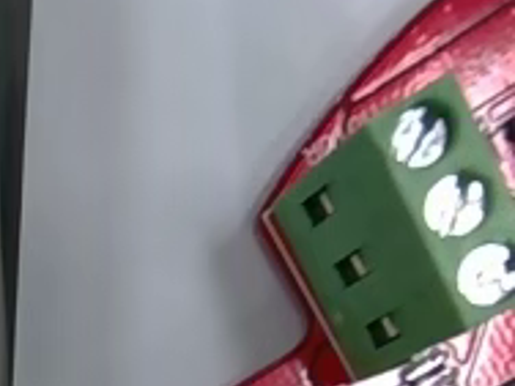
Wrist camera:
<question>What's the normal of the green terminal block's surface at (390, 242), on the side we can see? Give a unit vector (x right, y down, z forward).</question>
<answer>x=-0.74, y=0.36, z=-0.57</answer>
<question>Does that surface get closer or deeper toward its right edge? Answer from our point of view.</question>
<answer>Closer.</answer>
